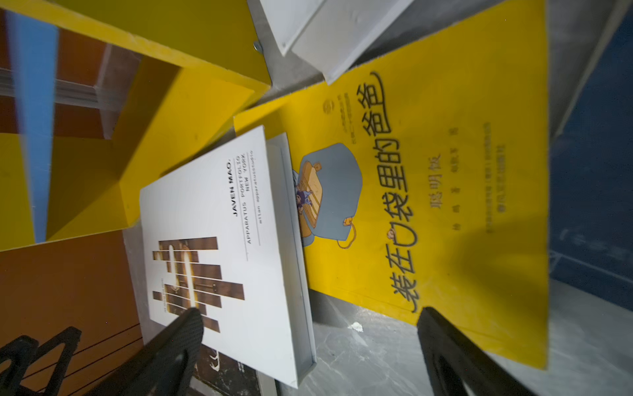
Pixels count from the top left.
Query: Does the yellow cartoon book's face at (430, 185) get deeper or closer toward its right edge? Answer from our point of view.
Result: closer
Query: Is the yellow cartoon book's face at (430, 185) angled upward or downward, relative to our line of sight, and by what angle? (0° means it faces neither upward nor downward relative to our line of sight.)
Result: downward by 6°
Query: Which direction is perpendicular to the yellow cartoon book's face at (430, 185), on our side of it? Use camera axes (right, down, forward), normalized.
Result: x=-0.65, y=0.14, z=-0.75
